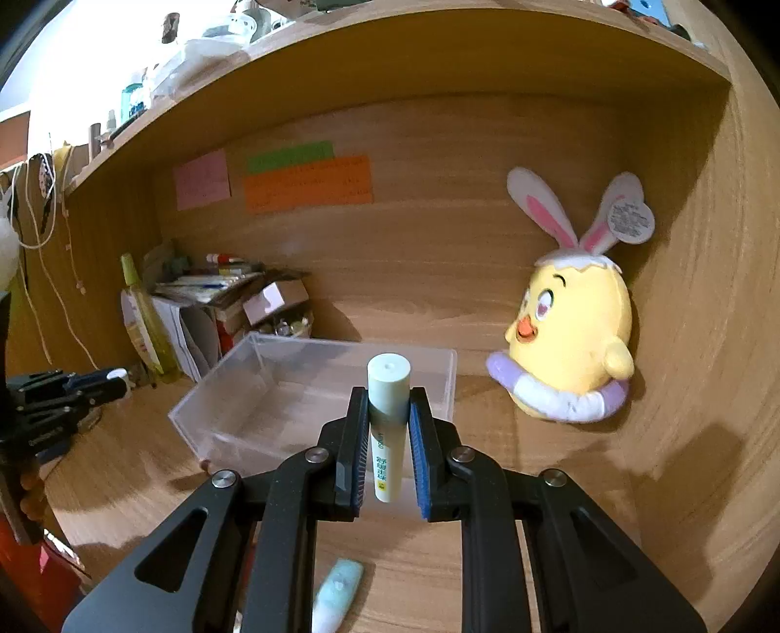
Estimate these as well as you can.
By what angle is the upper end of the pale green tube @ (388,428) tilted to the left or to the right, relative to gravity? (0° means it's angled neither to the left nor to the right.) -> To the right by 4 degrees
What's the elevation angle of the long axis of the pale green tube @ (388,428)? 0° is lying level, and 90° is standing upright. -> 86 degrees
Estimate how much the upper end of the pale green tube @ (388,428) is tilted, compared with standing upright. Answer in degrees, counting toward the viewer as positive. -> -1
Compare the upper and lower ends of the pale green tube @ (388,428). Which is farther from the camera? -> The lower end
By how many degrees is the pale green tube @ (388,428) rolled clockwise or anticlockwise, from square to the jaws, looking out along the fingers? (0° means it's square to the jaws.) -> 0 degrees
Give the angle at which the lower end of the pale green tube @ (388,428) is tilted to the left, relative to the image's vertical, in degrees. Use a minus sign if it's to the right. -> 0
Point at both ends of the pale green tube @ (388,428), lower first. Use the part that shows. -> (387,503) and (388,352)
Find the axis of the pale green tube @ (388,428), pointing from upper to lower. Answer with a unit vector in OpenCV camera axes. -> x=0.00, y=0.89, z=0.45
